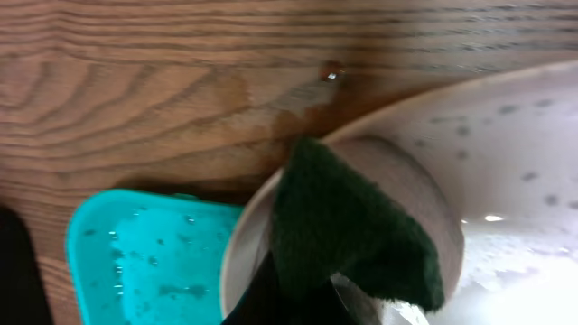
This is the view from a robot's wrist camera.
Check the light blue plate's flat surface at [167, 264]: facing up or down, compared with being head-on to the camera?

Down

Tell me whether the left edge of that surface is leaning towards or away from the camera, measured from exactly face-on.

Away

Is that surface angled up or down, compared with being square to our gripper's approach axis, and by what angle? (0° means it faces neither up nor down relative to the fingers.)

Up by 8°

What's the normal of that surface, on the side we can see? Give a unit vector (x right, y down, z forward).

x=-0.29, y=0.29, z=-0.91

